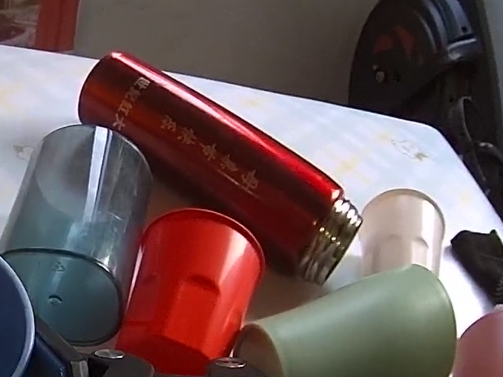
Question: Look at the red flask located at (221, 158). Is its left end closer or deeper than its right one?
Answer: deeper

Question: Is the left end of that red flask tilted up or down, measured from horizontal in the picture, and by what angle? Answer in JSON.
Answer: {"direction": "up", "degrees": 35}

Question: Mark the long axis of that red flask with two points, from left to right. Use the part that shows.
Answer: (89, 73) and (344, 253)

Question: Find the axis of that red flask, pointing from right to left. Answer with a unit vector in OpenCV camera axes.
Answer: [-0.80, -0.55, 0.24]

